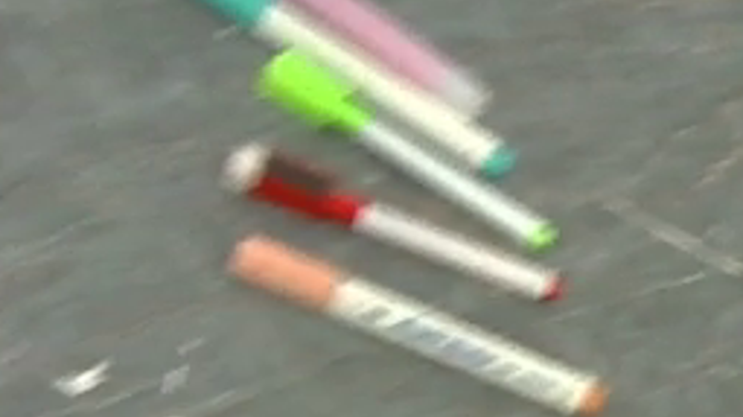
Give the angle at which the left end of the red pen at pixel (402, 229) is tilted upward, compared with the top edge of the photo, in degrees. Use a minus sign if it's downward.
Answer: 22
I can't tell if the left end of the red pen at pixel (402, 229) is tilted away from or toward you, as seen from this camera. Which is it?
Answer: Toward.
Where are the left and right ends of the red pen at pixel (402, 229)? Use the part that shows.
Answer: (228, 158) and (559, 294)
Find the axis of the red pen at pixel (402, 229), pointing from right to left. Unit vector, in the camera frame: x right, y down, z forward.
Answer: x=-0.92, y=-0.37, z=-0.14
